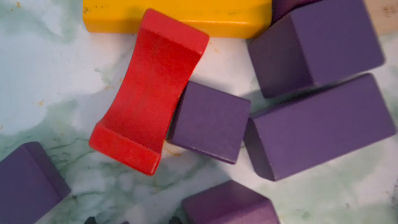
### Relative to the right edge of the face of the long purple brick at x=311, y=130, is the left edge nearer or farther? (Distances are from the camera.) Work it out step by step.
Normal (right, down, forward): (0.34, -0.06, -0.94)
Result: nearer

